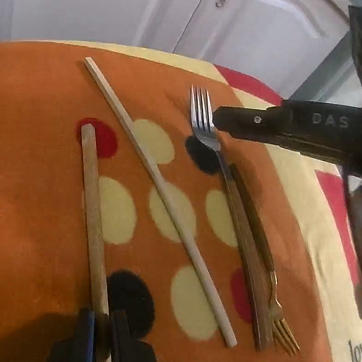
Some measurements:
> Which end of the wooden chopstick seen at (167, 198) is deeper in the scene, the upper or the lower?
Upper.
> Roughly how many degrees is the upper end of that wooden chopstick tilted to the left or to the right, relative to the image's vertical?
27 degrees left.
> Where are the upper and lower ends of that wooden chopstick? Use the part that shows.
(85, 58) and (232, 346)
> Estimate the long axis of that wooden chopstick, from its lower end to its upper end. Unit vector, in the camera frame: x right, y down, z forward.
x=-0.45, y=-0.83, z=0.33
